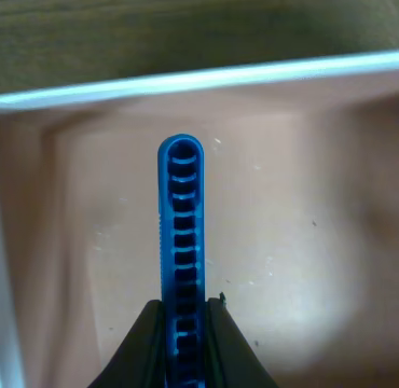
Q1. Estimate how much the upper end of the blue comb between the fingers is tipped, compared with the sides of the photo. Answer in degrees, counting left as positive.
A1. 2

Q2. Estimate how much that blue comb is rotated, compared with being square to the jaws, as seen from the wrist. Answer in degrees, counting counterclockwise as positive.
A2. 3

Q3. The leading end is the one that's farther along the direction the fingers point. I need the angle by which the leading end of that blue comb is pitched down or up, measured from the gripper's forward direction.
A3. 65° up

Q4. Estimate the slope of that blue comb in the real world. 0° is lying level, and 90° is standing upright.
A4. 2°

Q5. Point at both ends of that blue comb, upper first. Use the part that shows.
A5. x=179, y=135 and x=188, y=387

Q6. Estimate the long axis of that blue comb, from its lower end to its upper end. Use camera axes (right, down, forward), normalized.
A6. [-0.03, -1.00, -0.02]

